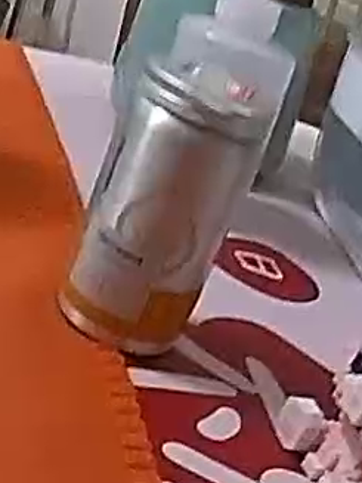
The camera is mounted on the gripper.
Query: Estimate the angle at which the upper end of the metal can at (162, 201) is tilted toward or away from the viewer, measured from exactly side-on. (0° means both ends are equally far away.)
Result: toward by 19 degrees
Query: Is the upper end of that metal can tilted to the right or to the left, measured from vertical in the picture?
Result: right
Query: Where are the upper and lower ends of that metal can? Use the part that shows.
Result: (214, 59) and (106, 343)
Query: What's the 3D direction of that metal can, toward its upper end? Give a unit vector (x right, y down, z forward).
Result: [0.38, -0.86, -0.35]
